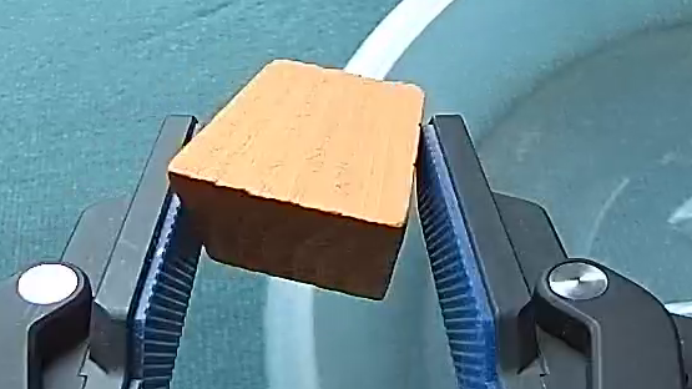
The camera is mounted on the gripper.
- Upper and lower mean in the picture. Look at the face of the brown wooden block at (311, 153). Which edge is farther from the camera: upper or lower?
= Upper.
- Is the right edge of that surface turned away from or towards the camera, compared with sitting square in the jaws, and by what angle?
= 7° away.
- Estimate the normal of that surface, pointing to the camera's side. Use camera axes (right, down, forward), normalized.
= [0.13, -0.80, -0.58]
